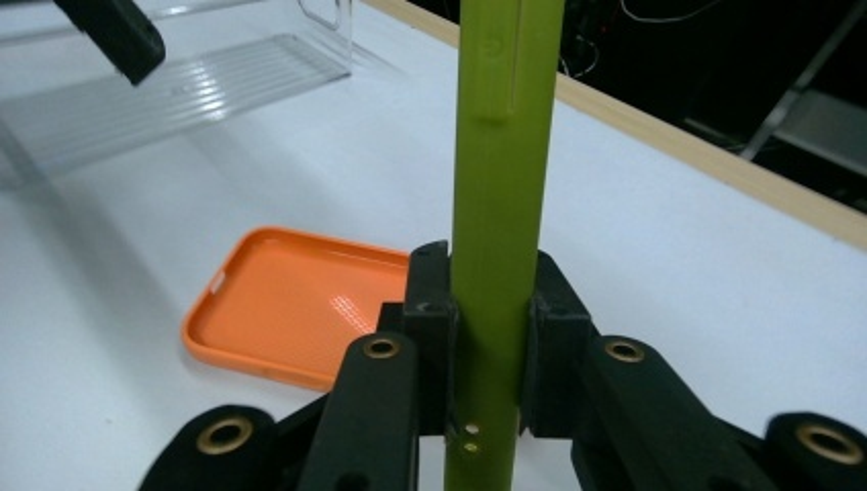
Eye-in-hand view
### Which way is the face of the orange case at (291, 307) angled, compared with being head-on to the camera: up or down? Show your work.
Normal (right, down, forward): [0.10, -0.68, -0.73]
Result: up

